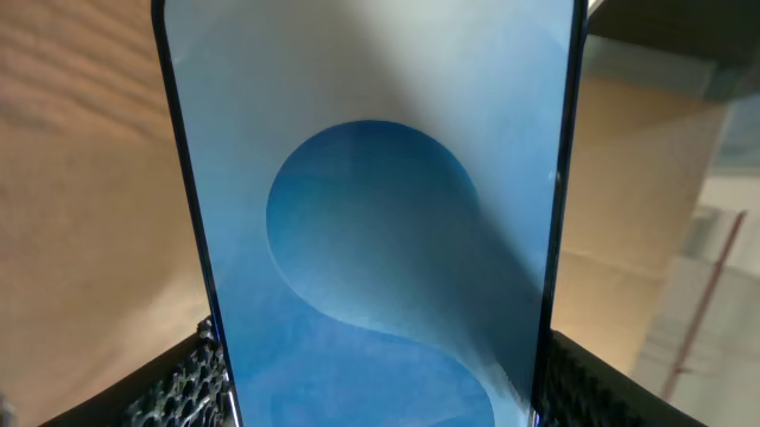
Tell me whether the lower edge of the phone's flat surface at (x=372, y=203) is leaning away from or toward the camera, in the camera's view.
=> Away
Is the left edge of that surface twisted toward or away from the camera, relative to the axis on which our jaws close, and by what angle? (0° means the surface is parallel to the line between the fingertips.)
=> Away by 2 degrees
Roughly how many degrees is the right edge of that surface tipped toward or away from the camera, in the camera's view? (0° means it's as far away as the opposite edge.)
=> Toward by 4 degrees
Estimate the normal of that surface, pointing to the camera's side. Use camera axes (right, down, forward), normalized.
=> x=-0.05, y=0.30, z=-0.95
